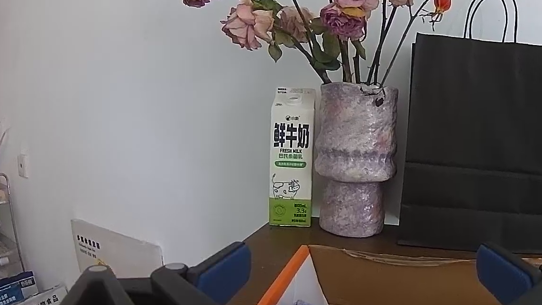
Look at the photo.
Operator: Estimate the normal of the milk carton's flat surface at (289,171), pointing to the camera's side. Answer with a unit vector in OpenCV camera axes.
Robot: (-0.17, 0.10, -0.98)
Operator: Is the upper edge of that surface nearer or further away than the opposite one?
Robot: nearer
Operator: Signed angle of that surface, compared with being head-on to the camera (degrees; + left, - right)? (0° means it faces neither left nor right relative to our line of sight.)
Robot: 7
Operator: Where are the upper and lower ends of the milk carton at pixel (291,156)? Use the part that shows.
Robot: (294,88) and (289,225)
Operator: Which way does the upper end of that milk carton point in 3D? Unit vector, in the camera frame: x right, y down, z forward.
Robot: (0.04, -0.99, -0.10)
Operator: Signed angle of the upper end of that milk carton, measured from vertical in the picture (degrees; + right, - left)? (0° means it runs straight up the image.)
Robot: 2
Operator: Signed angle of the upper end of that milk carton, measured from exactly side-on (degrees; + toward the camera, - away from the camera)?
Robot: 6
